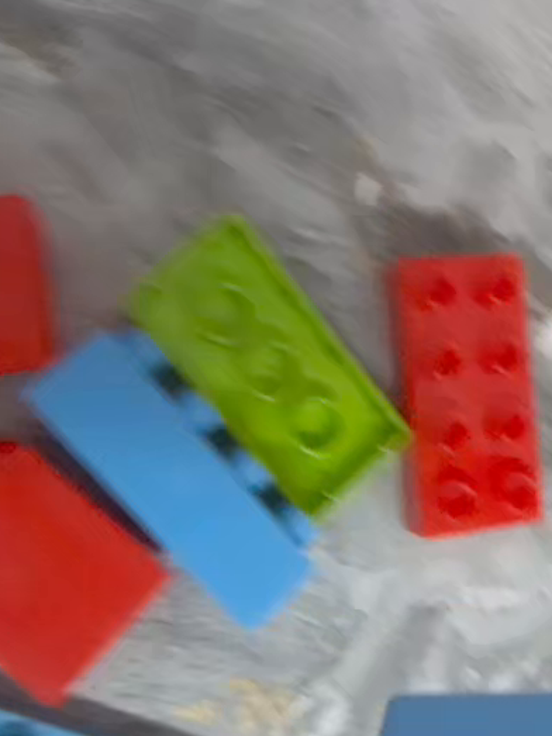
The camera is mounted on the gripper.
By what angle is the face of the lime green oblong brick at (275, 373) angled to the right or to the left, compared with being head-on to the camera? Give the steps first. Normal (right, down, forward): (0.13, -0.01, -0.99)
Result: Right by 8°
